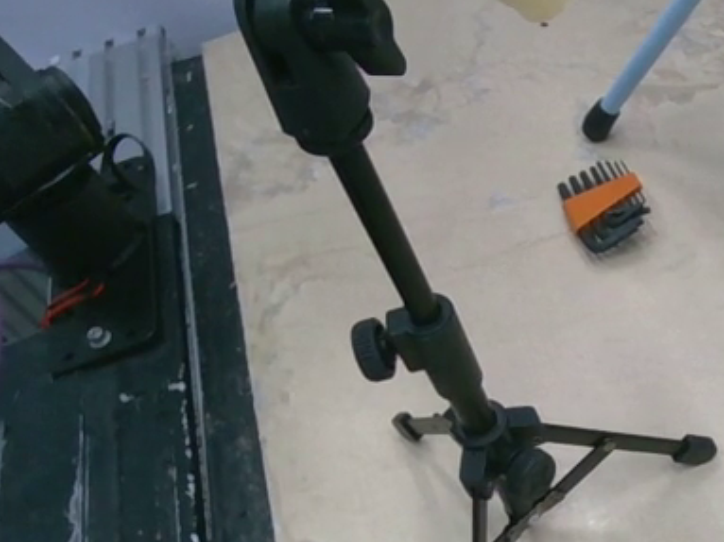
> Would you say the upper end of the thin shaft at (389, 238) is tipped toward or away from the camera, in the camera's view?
Toward.
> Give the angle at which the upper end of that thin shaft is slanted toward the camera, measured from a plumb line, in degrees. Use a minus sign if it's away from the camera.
2
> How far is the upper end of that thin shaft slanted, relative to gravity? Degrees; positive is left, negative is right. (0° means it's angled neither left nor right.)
1
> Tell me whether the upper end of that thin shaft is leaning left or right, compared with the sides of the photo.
Left.
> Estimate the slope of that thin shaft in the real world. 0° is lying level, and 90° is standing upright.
88 degrees.
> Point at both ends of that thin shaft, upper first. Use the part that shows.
(346, 149) and (430, 322)
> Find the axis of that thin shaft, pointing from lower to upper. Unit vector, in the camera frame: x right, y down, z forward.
[-0.34, -0.65, -0.68]
